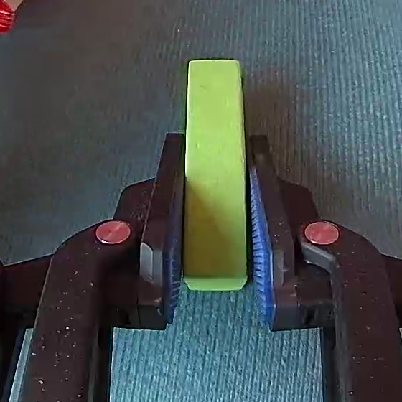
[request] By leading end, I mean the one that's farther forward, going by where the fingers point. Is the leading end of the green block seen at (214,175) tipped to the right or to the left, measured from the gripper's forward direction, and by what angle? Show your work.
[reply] Ends: upper (213,60); lower (216,290)
Axis, lower to upper (right, down, forward): (0.01, -0.94, 0.33)
Fingers: (0.02, -0.60, 0.80)
Result: 0 deg
